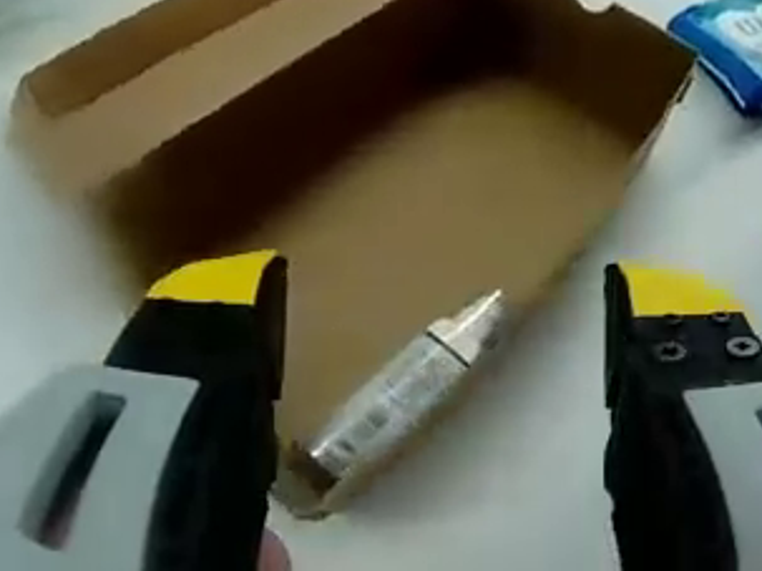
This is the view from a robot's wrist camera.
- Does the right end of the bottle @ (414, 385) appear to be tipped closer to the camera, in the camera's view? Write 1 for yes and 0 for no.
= 0
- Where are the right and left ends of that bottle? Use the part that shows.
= (503, 295) and (318, 467)
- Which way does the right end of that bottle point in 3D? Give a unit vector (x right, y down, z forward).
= x=0.71, y=-0.63, z=0.30
